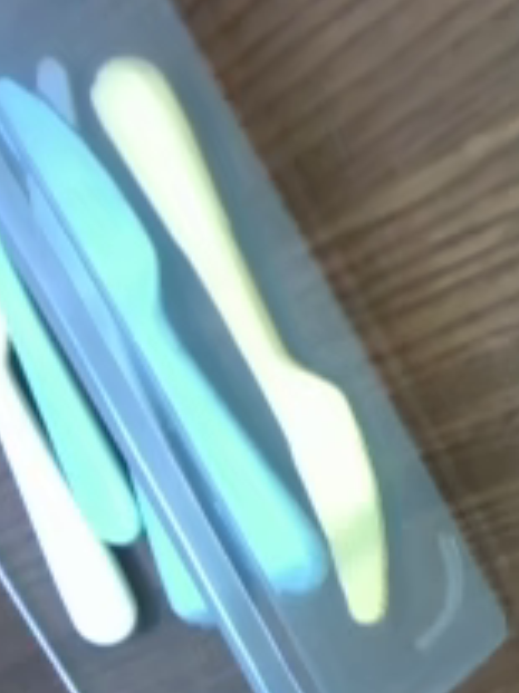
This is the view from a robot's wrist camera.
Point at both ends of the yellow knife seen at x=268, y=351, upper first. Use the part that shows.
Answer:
x=108, y=60 and x=409, y=604
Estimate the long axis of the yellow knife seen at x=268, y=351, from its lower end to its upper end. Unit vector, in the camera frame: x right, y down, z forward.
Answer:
x=-0.42, y=-0.89, z=0.17
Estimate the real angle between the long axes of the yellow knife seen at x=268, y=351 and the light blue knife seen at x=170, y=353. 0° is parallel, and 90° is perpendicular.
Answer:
3 degrees
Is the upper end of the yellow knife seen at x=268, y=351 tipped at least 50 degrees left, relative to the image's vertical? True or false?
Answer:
false
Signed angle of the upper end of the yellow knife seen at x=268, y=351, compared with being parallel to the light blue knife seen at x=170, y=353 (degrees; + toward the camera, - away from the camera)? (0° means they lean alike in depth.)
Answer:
3
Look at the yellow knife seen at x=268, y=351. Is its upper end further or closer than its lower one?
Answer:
further
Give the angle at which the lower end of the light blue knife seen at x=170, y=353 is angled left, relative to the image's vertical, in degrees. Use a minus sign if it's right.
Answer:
-29
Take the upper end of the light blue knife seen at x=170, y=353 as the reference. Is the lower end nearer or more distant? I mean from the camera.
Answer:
nearer
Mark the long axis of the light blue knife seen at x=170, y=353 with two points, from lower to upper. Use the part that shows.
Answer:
x=303, y=594 and x=17, y=76
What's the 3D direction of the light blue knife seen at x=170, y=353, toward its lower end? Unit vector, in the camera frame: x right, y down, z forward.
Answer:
x=0.41, y=0.89, z=-0.22
